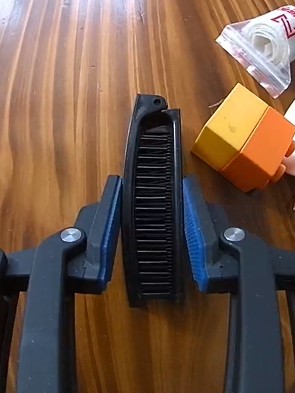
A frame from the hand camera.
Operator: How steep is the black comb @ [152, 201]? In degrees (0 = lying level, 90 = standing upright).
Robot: 1°.
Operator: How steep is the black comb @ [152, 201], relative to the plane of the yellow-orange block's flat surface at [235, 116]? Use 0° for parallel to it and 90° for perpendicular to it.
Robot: 0°.
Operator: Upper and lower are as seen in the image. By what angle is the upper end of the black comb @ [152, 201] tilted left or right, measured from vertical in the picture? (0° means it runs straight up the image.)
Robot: 1° right.
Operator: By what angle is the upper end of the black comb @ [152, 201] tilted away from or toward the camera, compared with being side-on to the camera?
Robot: 11° away.
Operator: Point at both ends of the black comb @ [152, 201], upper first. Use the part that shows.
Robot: [153, 94] and [150, 306]
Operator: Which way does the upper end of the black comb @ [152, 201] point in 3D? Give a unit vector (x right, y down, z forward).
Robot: x=0.01, y=-0.98, z=0.18
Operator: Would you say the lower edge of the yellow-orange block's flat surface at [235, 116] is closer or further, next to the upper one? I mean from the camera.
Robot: Closer.
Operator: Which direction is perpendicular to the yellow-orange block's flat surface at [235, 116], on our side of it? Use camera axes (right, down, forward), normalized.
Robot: x=0.05, y=-0.18, z=-0.98
